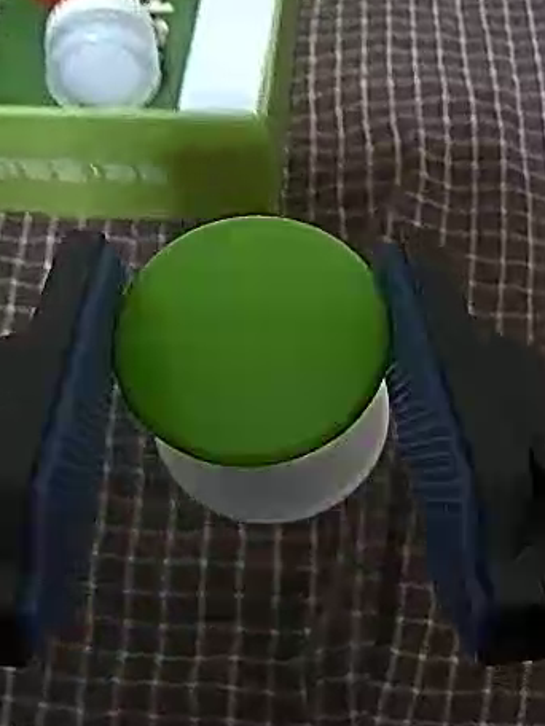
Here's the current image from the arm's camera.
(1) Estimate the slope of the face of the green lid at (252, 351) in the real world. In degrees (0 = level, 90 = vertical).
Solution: 9°
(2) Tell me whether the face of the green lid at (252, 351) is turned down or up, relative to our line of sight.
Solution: up
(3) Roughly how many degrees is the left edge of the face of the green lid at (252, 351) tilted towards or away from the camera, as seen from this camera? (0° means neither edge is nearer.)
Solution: away by 5°
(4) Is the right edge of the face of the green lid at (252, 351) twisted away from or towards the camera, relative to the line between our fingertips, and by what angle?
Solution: towards by 6°
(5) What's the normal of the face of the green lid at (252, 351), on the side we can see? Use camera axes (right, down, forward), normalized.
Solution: (-0.07, -0.34, -0.94)
